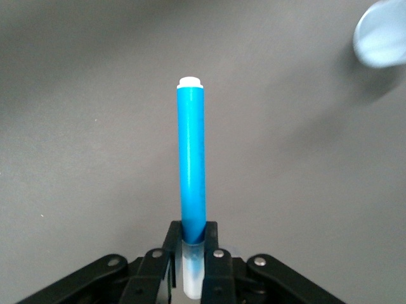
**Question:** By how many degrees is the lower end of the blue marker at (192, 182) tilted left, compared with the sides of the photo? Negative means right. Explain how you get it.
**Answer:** Ends: lower (194, 298); upper (190, 76)
Result: -1

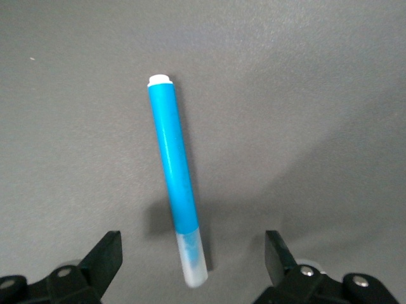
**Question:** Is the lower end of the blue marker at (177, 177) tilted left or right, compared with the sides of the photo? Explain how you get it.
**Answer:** Ends: lower (198, 286); upper (158, 74)
Result: right

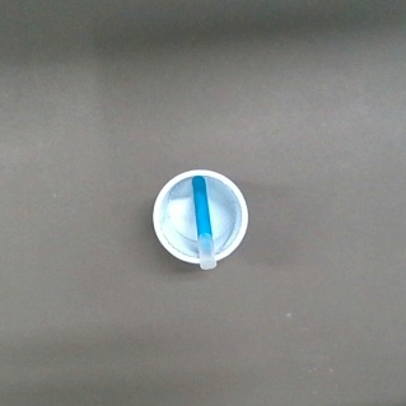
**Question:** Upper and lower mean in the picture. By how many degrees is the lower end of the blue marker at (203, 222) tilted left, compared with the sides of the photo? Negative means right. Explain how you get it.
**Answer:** Ends: lower (208, 269); upper (198, 175)
Result: -6

